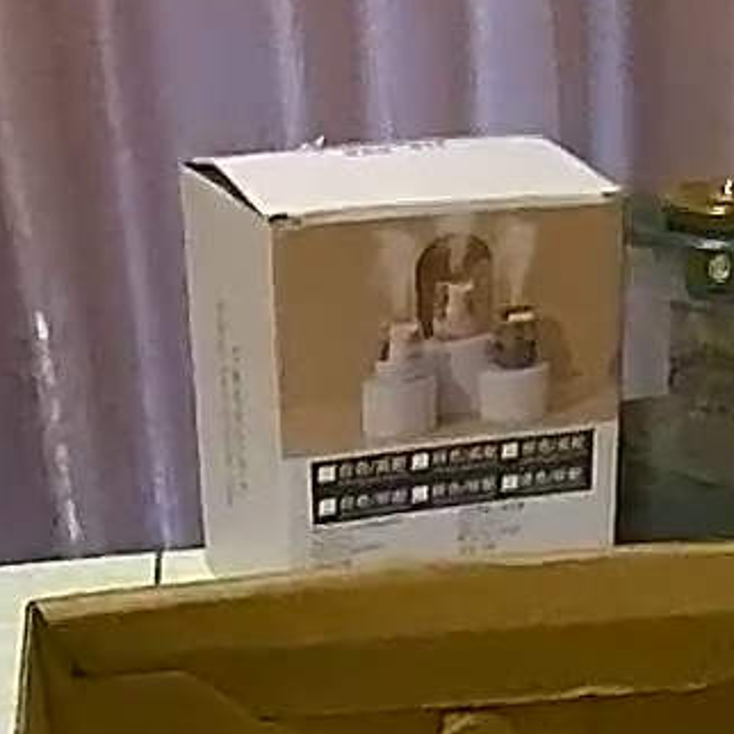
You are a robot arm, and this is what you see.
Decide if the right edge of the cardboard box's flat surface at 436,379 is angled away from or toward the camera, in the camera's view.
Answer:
away from the camera
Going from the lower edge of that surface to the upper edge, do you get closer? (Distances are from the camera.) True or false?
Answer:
true
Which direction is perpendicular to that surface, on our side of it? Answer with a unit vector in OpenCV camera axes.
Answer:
[0.31, 0.26, -0.91]
